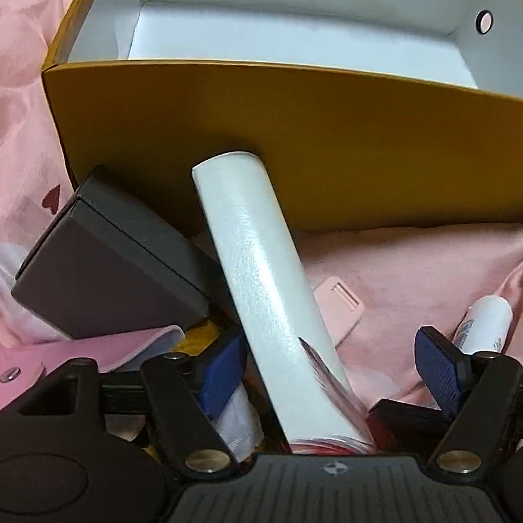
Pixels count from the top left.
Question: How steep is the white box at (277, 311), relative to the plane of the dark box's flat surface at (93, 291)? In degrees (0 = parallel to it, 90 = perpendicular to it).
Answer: 56°

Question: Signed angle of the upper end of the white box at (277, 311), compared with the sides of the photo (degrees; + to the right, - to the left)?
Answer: -20

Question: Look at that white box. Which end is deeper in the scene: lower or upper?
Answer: upper

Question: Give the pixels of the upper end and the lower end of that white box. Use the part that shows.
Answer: (222, 153) and (339, 465)

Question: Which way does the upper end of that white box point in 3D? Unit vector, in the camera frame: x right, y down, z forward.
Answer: [-0.29, -0.82, 0.48]

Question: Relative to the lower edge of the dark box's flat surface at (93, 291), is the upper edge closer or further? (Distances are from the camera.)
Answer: closer

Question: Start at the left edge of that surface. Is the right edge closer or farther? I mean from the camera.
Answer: closer

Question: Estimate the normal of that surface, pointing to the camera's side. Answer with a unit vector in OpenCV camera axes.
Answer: [-0.09, 0.55, -0.83]

